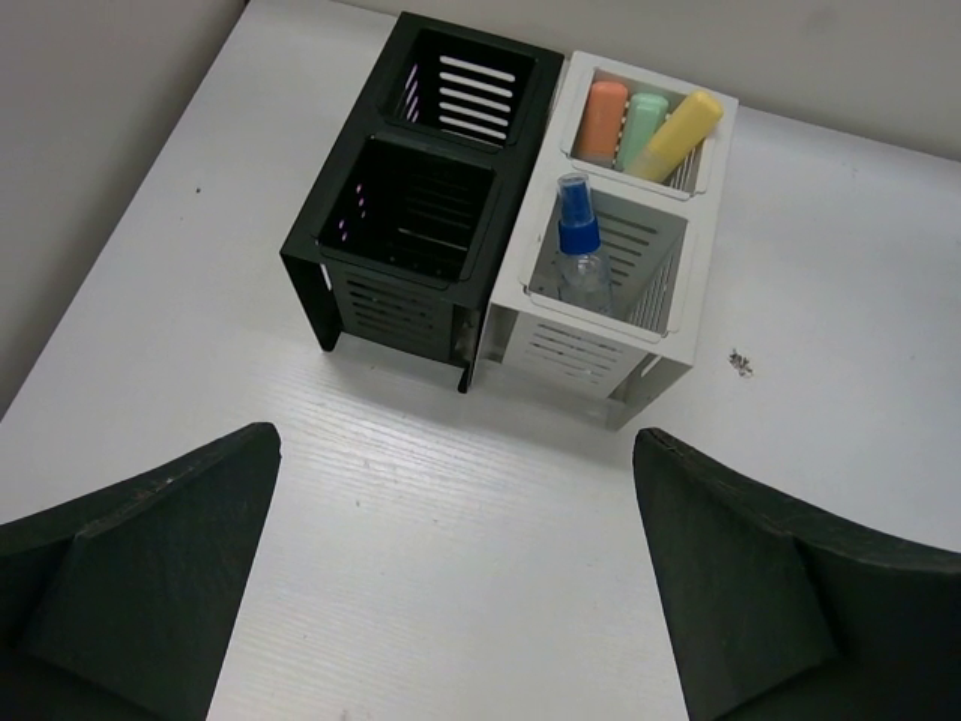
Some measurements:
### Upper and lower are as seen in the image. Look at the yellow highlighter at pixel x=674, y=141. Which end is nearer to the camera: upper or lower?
upper

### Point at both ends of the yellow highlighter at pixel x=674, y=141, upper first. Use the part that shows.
x=714, y=97 and x=636, y=181

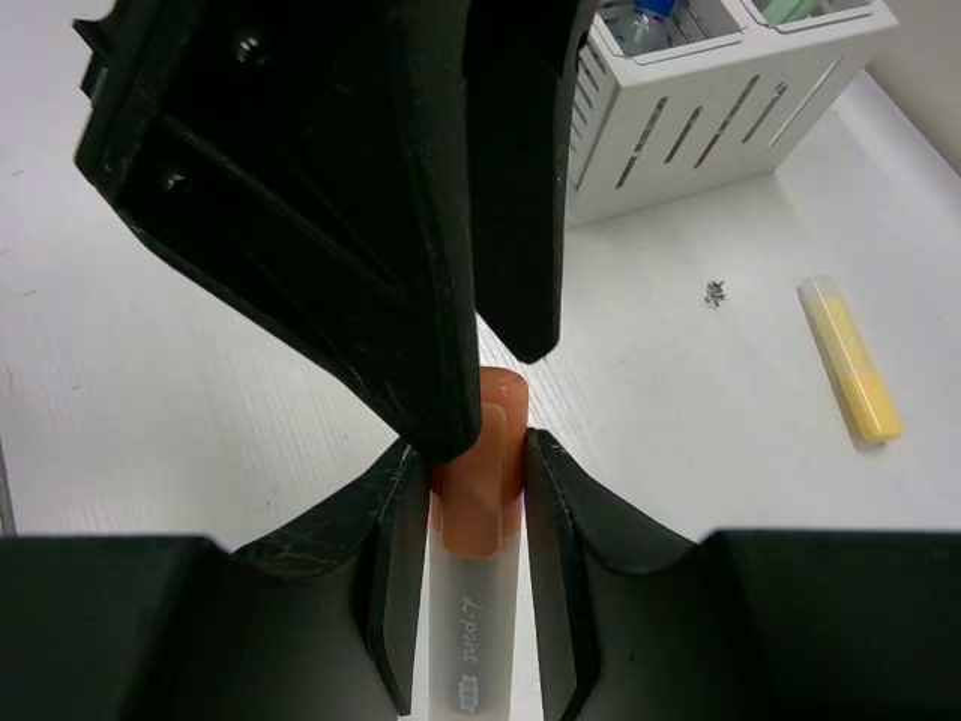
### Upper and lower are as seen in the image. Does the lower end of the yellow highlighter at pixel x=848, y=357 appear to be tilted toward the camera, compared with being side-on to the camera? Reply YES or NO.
YES

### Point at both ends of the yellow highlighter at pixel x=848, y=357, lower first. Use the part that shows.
x=885, y=441 and x=814, y=277

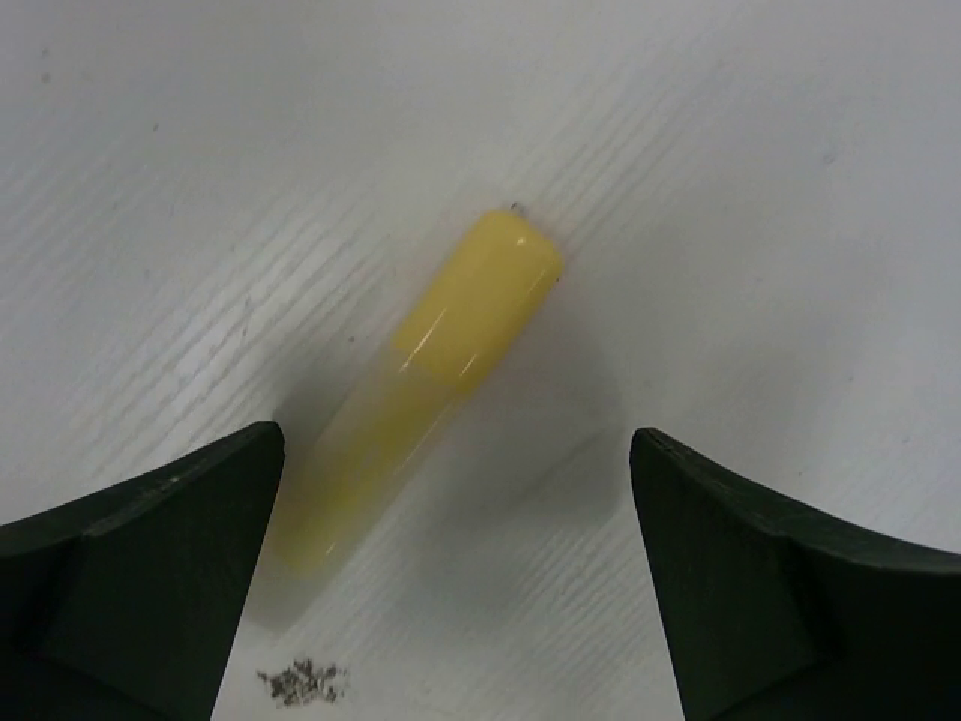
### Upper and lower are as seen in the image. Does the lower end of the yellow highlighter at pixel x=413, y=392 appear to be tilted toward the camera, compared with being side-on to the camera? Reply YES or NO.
NO

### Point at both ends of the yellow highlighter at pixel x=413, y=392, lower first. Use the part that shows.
x=286, y=566 and x=534, y=227

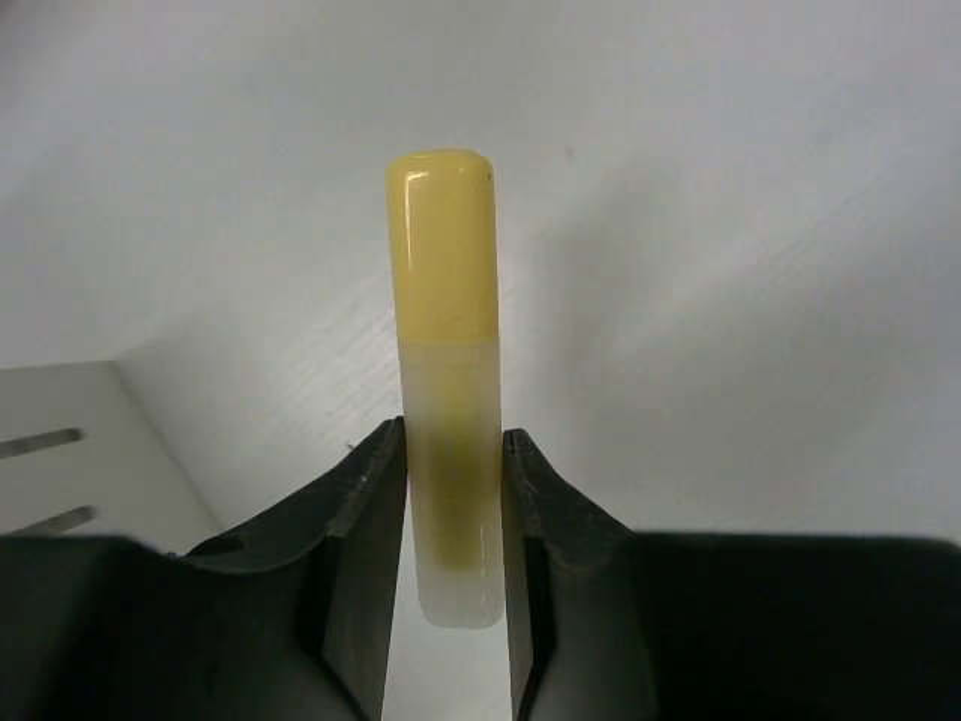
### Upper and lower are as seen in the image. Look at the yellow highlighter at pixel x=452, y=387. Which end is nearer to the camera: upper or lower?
upper

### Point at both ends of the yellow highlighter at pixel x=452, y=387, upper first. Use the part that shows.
x=445, y=150 and x=460, y=628

